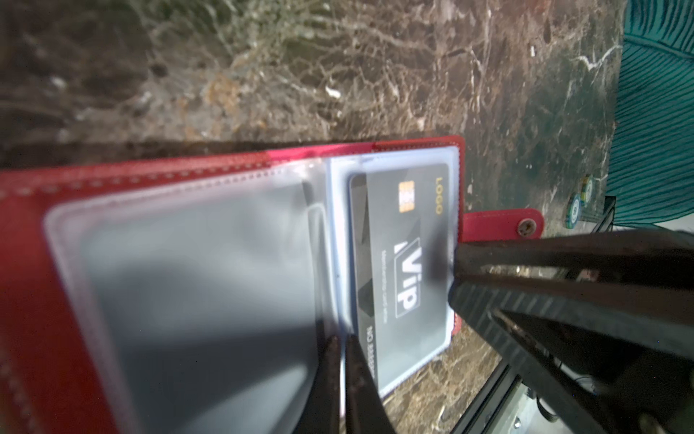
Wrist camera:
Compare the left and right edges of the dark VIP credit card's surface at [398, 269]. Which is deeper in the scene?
right

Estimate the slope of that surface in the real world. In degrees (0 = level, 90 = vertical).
5°

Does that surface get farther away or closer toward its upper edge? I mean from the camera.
closer

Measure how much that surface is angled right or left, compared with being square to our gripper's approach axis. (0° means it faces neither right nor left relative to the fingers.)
30° right

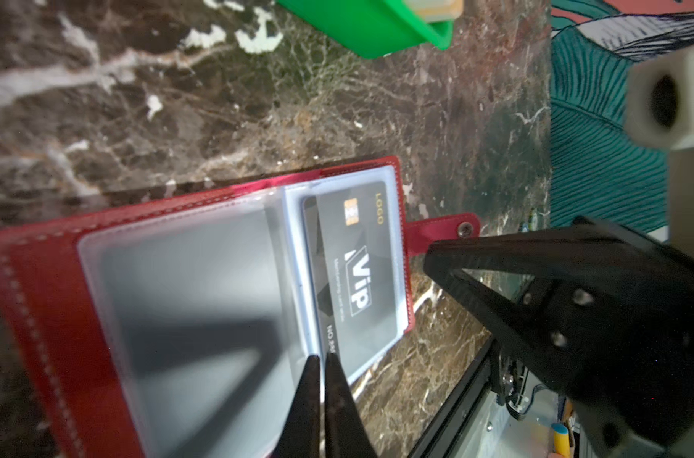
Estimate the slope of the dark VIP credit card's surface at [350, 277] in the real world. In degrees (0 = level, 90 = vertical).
1°

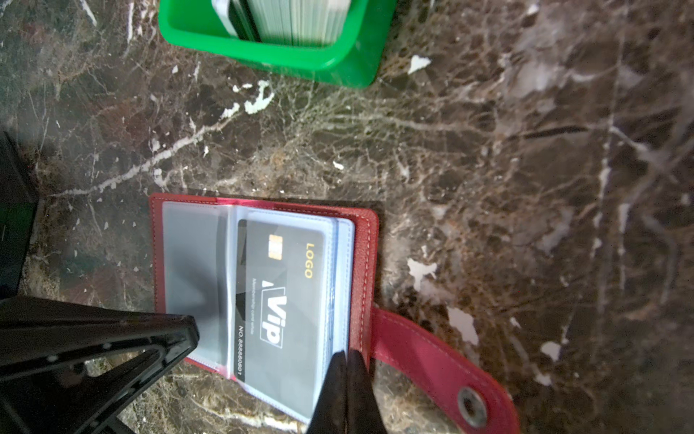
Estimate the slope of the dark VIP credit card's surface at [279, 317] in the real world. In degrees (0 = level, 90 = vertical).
1°

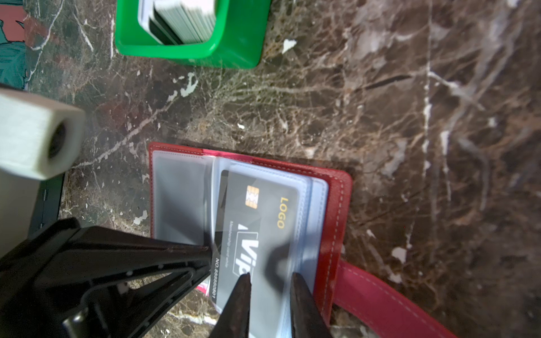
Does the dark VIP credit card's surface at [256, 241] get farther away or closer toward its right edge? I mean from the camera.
closer

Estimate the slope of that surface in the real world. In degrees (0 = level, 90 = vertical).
4°

